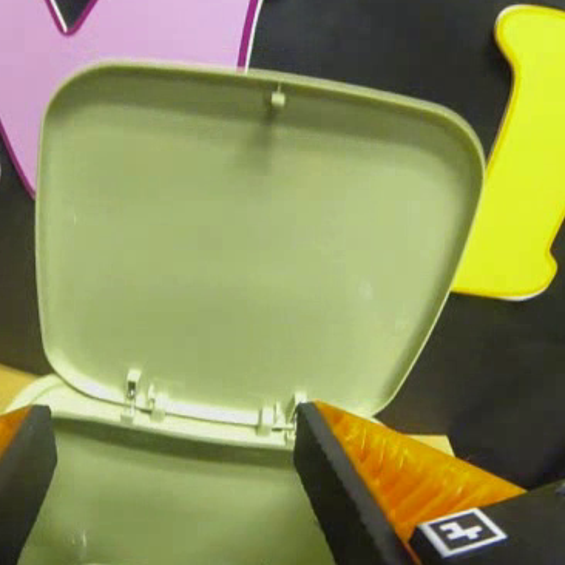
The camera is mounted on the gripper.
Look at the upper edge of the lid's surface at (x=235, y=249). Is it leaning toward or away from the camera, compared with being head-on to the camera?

Toward the camera

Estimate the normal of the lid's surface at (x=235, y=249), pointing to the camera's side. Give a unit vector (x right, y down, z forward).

[0.04, 0.47, -0.88]

